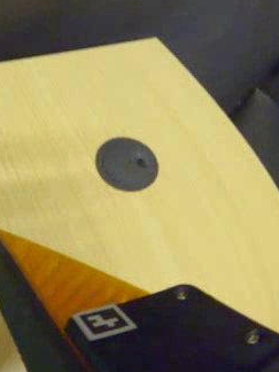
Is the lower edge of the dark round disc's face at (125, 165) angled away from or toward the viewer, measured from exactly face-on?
toward the viewer
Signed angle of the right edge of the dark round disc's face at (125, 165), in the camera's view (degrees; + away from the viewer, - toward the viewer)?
26
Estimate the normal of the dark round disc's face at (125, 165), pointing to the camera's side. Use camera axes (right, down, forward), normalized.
x=0.42, y=-0.41, z=-0.81
